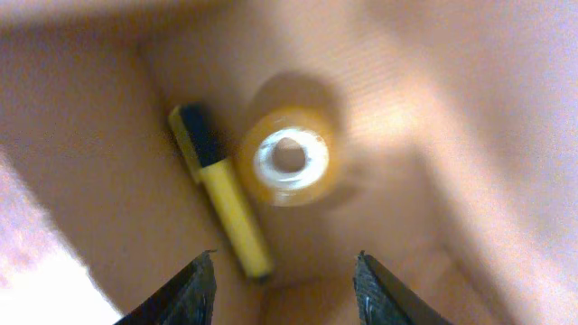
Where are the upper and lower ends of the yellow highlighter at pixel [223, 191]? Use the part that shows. [179, 105] and [267, 276]
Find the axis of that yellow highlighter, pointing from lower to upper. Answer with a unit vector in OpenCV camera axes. x=-0.38, y=-0.89, z=-0.27
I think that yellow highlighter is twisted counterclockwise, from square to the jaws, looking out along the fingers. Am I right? yes
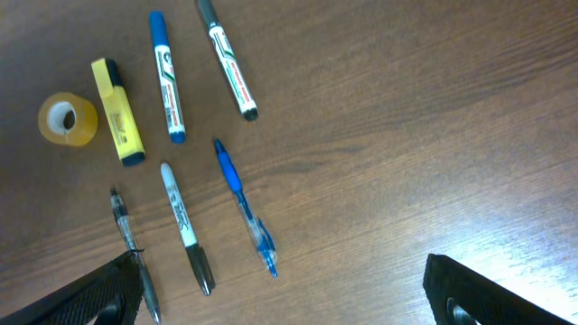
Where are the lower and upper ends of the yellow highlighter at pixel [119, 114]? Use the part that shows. [135, 164] and [100, 59]
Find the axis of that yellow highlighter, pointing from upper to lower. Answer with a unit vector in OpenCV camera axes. x=0.36, y=0.93, z=-0.08
